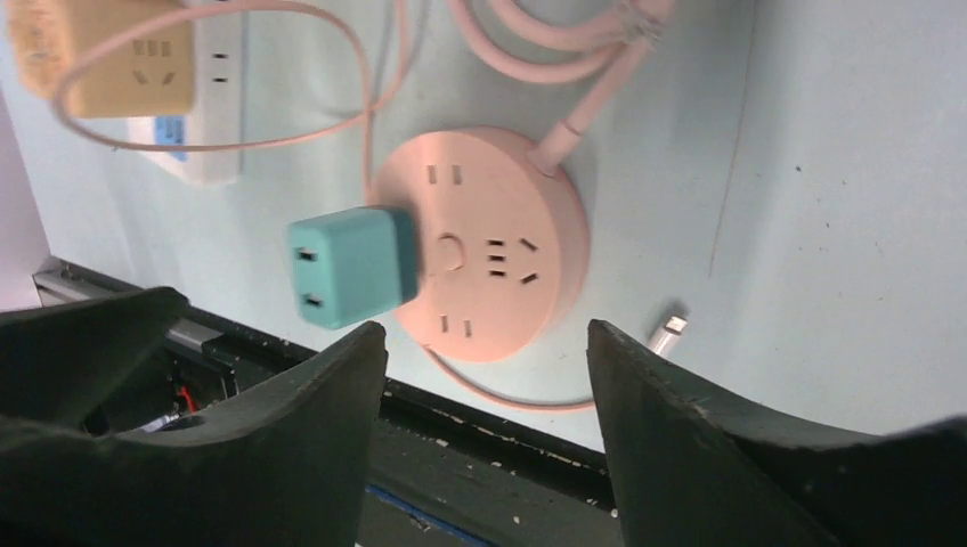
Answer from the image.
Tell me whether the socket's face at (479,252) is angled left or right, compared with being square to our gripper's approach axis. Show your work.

Normal (right, down, forward): (-0.54, 0.27, -0.80)
Fingers: (0.01, -0.77, 0.64)
Result: Left.

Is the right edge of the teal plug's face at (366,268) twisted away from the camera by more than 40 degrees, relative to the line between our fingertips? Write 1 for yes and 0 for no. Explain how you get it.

Normal (right, down, forward): (0.76, 0.09, -0.64)
Line between the fingertips: (1.00, 0.00, -0.01)
Result: 1

